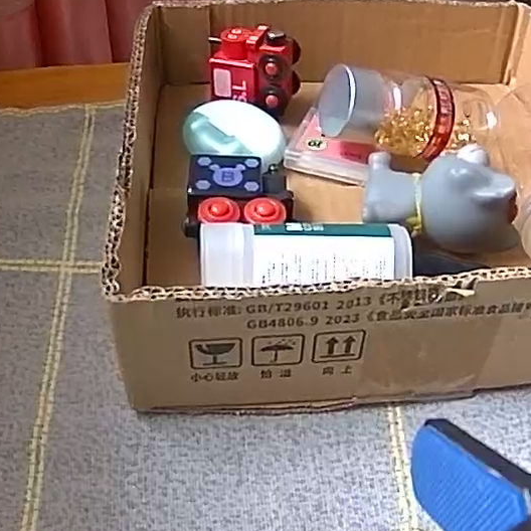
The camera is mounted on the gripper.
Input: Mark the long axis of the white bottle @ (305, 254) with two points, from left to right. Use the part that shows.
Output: (199, 257) and (411, 251)
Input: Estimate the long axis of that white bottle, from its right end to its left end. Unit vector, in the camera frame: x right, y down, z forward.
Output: (-0.99, 0.03, -0.11)
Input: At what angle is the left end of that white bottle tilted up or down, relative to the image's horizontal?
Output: 2 degrees down.
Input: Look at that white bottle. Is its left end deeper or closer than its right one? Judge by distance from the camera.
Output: Closer.
